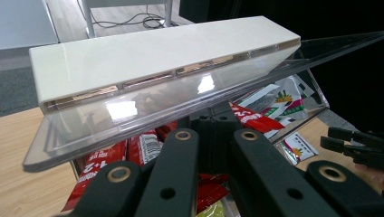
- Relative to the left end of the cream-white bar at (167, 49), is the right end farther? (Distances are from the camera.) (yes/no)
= Yes.
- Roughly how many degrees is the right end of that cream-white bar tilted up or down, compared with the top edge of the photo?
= 12° up.
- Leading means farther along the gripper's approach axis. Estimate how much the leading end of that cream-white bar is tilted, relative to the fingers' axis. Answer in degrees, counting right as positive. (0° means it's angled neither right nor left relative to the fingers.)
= 56
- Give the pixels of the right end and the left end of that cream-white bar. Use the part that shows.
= (298, 23) and (27, 79)
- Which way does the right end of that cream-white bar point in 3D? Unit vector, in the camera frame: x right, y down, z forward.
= (0.82, -0.32, 0.48)
